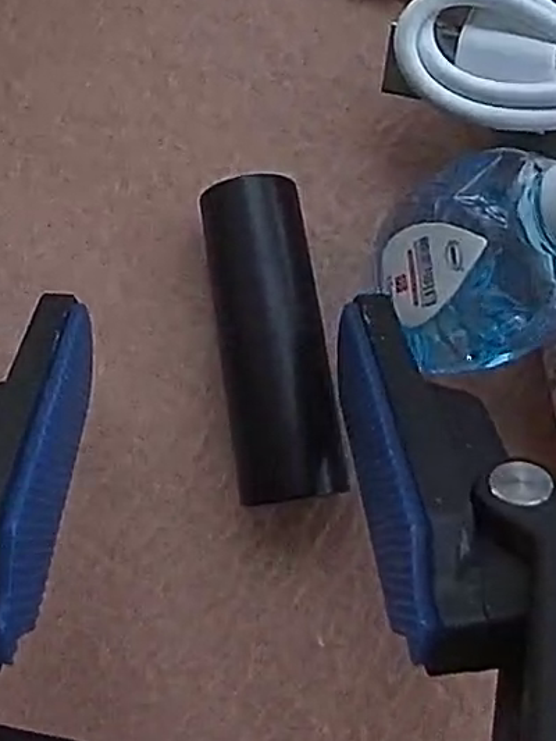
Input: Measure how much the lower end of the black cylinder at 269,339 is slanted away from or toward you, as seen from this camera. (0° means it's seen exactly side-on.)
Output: 11 degrees toward me
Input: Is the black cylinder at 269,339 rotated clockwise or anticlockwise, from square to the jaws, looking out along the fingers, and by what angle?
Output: 11 degrees anticlockwise
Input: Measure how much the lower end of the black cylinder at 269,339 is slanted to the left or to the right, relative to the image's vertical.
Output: 9 degrees to the right
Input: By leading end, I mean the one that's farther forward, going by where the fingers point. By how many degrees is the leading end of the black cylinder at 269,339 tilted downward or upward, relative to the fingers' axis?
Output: 48 degrees upward
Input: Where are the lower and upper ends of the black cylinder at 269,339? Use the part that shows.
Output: 295,503 and 242,174
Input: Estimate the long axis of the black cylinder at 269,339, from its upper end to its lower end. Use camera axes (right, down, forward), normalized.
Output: (0.16, 0.98, -0.14)
